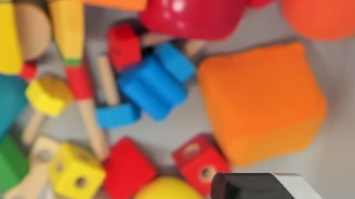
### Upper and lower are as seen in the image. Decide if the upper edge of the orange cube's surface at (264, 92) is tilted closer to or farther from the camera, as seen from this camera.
farther

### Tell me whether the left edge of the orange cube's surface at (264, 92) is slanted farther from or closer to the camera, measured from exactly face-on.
closer

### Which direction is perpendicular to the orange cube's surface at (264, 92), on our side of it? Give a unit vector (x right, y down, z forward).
(0.33, -0.29, -0.90)

